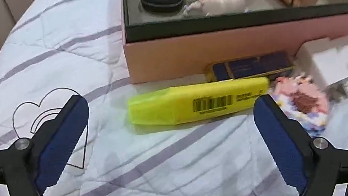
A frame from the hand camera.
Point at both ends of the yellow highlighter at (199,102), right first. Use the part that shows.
(270,87) and (128,112)
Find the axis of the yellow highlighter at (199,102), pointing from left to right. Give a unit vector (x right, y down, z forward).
(0.98, -0.14, 0.16)
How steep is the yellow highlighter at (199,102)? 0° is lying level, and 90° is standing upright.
1°
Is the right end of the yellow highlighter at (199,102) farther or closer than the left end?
farther
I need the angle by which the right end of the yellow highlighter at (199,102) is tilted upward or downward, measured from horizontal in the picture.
upward by 10°
